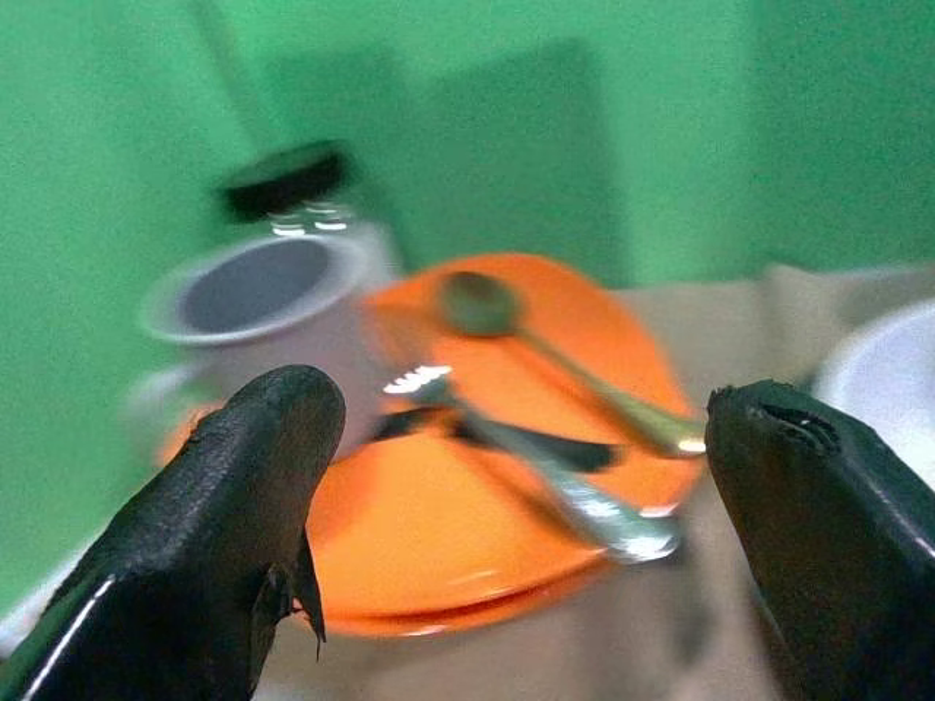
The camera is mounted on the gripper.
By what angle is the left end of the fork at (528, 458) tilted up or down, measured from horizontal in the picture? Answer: up by 37°
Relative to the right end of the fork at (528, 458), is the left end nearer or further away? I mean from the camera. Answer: further away
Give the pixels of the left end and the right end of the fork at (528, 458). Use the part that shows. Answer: (403, 361) and (666, 563)
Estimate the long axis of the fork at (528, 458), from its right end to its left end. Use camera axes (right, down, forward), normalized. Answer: [-0.51, -0.31, 0.80]
